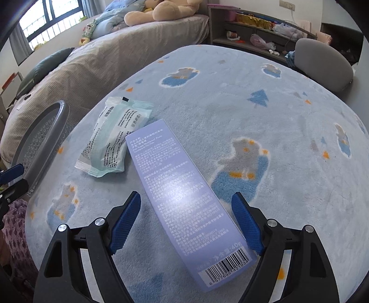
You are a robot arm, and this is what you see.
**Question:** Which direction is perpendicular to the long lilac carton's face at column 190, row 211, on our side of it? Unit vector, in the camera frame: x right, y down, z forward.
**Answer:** (-0.09, -0.54, -0.84)

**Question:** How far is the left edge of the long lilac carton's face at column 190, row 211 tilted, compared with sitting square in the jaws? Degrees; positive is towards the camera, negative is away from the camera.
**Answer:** -5

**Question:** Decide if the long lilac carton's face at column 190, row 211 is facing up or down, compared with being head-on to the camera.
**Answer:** up

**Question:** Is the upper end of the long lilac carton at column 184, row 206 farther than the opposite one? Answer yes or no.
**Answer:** yes

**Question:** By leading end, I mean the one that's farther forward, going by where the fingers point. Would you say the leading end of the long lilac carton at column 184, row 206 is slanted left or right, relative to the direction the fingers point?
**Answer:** left

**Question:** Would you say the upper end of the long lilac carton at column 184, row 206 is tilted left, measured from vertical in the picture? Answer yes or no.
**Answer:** yes

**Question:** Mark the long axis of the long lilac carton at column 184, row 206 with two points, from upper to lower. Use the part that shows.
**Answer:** column 141, row 128 and column 232, row 278

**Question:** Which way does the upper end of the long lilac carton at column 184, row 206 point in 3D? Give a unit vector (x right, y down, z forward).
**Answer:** (-0.49, -0.71, 0.51)

